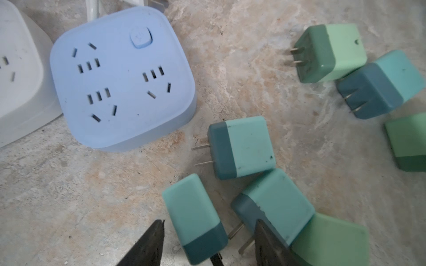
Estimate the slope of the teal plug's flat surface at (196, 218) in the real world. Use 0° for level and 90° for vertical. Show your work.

Normal (right, down, forward): [0.05, -0.22, -0.97]
Up: [0.08, -0.22, -0.97]
Result: 2 degrees

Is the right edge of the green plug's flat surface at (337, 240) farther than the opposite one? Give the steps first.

Normal (right, down, forward): [0.09, -0.28, -0.95]
Result: yes

